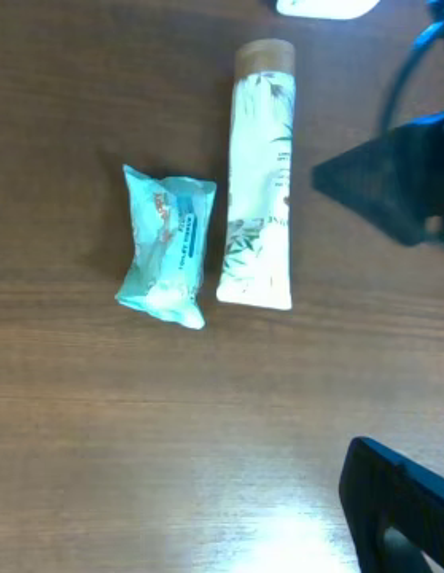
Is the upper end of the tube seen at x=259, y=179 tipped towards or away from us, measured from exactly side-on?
Away
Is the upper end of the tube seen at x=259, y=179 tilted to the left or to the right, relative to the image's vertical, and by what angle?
Right by 3°
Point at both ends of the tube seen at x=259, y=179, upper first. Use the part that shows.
x=267, y=39 and x=251, y=307
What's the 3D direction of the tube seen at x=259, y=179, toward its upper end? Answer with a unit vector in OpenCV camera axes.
(0.06, -0.99, 0.12)
